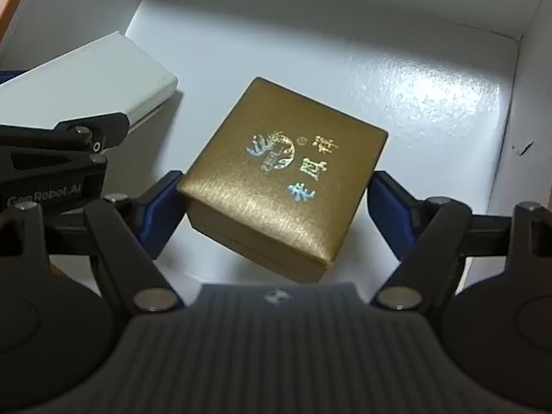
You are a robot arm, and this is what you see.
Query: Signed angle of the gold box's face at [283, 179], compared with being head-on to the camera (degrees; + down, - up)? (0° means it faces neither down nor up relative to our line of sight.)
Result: -25
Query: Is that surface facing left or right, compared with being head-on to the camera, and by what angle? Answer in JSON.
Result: {"direction": "right", "degrees": 3}
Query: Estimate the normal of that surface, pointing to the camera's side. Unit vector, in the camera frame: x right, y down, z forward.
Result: x=0.03, y=-0.37, z=-0.93
